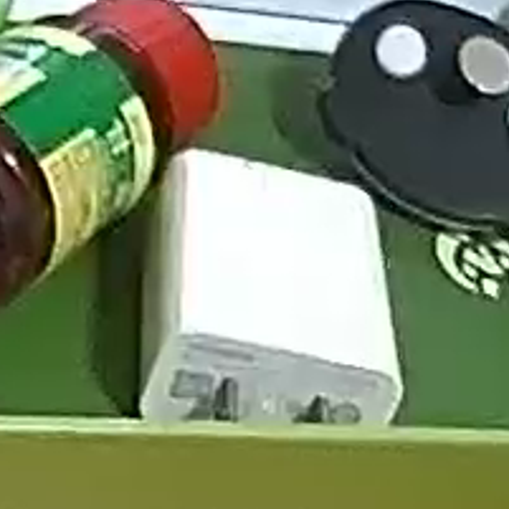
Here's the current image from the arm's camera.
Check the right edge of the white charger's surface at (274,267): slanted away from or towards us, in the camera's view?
away from us
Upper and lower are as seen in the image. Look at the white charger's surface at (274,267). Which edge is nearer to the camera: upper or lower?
the lower edge
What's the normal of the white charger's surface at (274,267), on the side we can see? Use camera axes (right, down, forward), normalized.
[0.31, -0.73, -0.60]
